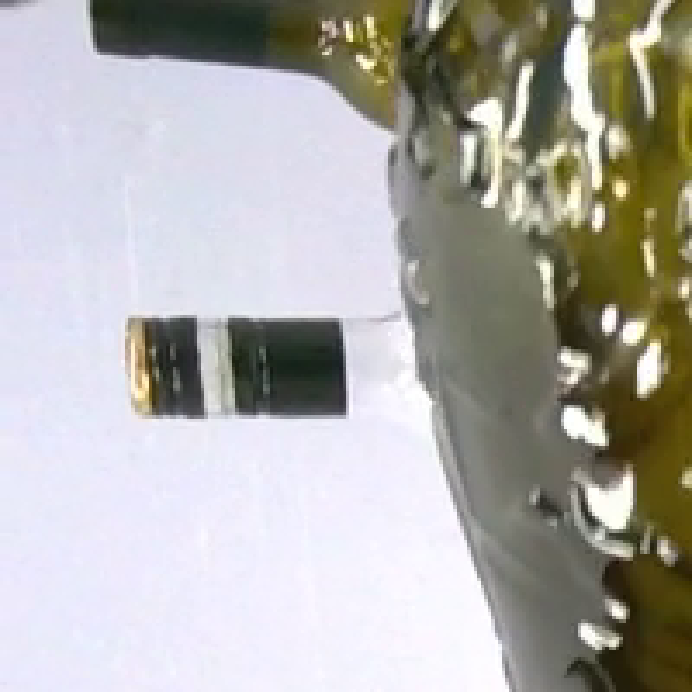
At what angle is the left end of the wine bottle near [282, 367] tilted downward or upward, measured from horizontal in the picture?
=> downward by 1 deg
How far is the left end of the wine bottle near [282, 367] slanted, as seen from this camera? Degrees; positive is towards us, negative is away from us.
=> 1
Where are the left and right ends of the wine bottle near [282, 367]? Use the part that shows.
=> [126, 371] and [423, 364]
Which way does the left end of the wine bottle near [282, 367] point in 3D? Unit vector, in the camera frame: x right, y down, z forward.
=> x=-1.00, y=0.06, z=-0.05
